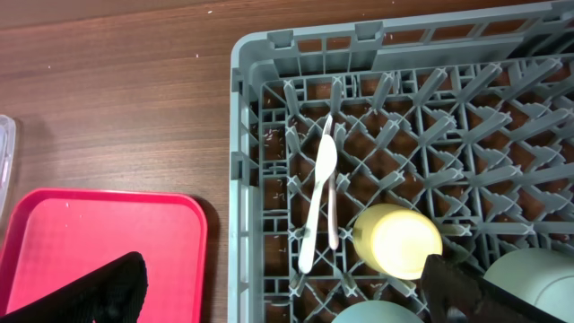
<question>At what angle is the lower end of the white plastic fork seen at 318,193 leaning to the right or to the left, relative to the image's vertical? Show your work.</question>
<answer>Ends: lower 301,272; upper 333,116
Result: 12 degrees to the left</answer>
